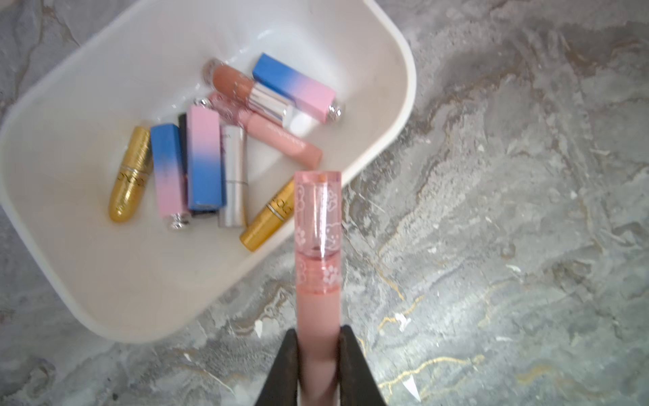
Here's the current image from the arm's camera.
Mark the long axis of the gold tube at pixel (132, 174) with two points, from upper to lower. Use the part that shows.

(146, 128) and (118, 222)

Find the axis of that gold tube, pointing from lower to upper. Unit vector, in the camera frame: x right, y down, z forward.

(0.25, -0.96, 0.09)

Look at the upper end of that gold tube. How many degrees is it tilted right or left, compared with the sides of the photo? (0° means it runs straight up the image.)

Right by 17 degrees.

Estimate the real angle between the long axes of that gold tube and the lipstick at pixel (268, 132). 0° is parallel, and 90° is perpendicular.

76 degrees.

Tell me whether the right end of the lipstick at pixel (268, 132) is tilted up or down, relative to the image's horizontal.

Down.

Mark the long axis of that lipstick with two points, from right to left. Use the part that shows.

(319, 163) and (208, 97)

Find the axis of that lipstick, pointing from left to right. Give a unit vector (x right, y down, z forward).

(0.88, 0.48, 0.04)

